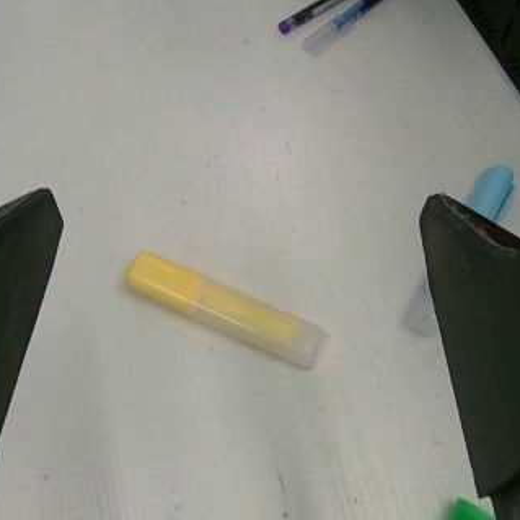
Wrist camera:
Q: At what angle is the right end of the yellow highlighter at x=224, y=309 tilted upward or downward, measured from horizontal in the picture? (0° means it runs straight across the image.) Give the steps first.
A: Ends: right x=320, y=353; left x=129, y=265
Result: 25° down.
